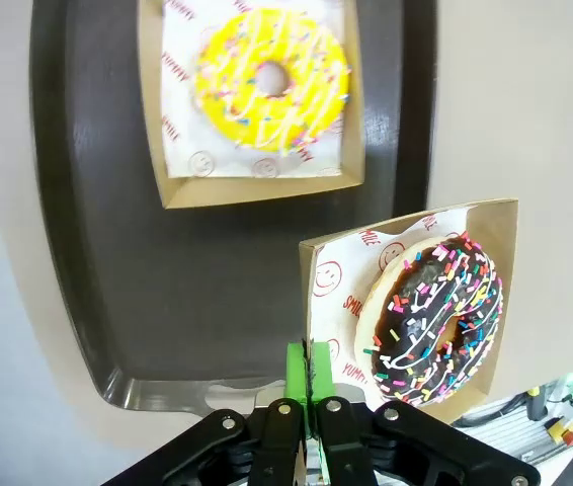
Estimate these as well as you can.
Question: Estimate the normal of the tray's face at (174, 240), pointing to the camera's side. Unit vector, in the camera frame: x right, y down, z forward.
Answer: (0.14, 0.36, -0.92)

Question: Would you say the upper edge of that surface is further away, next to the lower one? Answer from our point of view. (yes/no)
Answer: No

